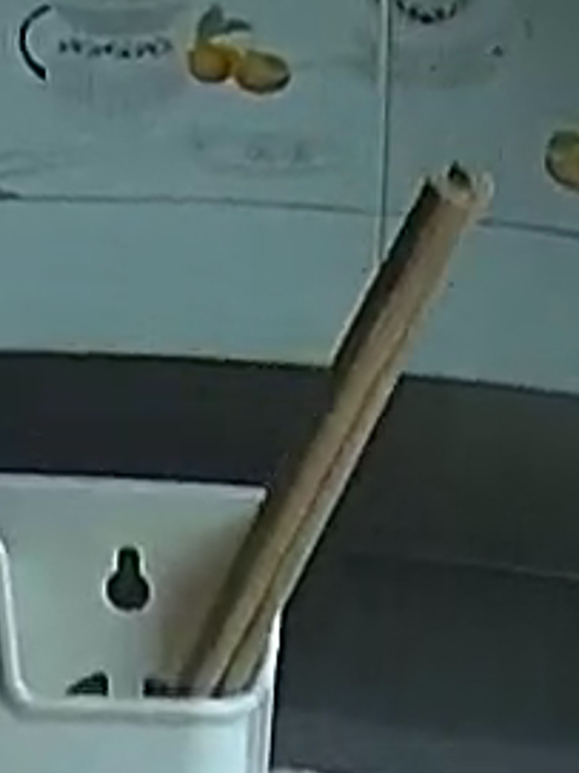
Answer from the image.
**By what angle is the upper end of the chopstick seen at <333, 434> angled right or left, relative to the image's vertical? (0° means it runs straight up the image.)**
Right by 27 degrees

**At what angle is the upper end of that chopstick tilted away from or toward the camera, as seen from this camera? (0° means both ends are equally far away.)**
Toward by 31 degrees

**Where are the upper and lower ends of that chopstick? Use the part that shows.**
<468, 169> and <199, 704>

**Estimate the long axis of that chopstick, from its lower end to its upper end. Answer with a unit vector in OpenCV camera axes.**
(0.36, -0.79, -0.49)

